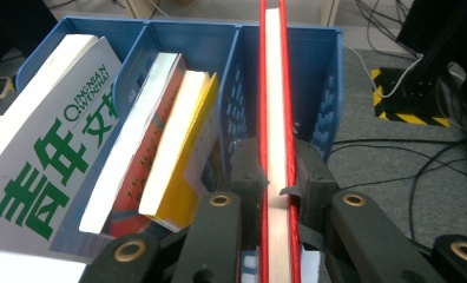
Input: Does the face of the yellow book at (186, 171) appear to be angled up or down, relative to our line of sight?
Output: Down.
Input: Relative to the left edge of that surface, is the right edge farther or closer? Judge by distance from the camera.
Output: Farther.
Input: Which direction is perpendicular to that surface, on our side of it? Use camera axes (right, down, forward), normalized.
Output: [0.95, 0.17, -0.26]
